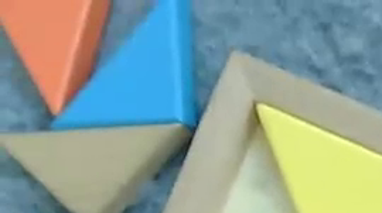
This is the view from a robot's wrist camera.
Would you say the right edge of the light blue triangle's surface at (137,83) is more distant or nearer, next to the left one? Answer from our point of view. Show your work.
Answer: Normal (right, down, forward): [-0.40, -0.30, -0.87]
Result: nearer
